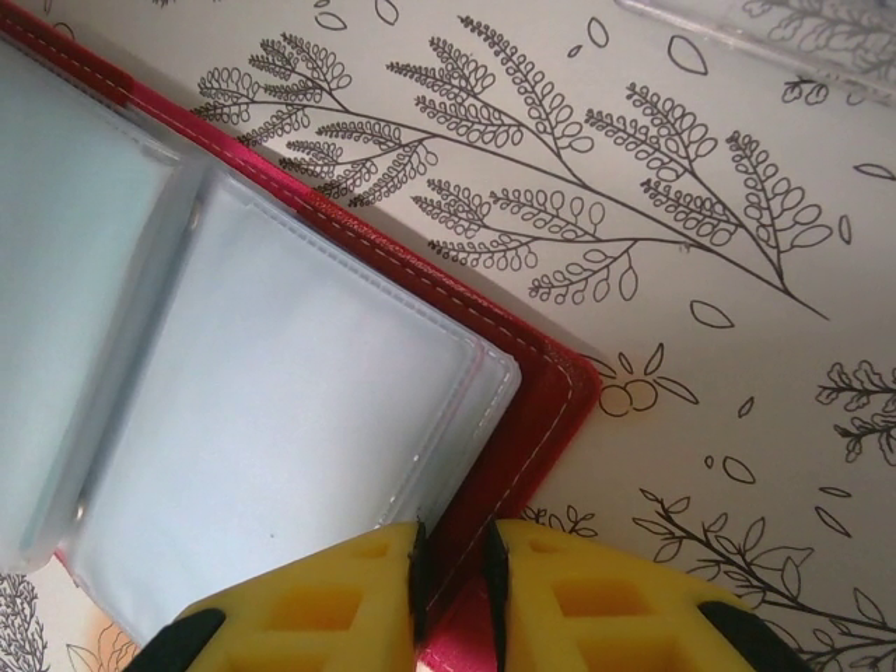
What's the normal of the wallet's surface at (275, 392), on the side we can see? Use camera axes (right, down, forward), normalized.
[-0.32, 0.11, -0.94]
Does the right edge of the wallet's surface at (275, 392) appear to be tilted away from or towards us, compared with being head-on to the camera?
Towards us.
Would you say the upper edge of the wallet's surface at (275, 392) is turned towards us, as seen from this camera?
Yep.
